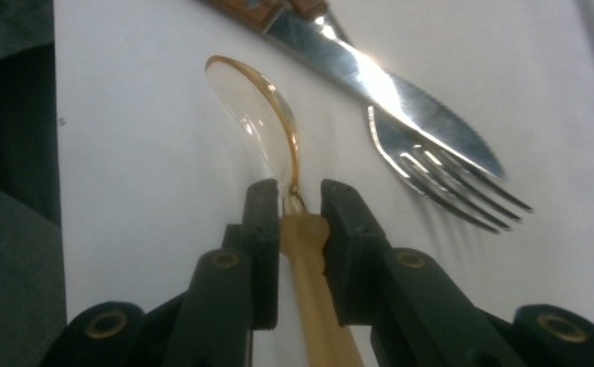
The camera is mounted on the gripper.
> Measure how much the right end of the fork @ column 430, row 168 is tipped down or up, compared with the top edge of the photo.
Down by 36 degrees
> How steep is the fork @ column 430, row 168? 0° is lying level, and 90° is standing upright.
1 degree
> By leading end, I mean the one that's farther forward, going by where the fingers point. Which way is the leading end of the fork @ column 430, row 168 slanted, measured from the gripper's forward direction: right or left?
Left
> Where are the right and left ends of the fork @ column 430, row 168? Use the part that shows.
column 513, row 228 and column 360, row 117
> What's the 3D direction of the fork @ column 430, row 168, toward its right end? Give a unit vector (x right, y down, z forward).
x=0.79, y=0.61, z=-0.04
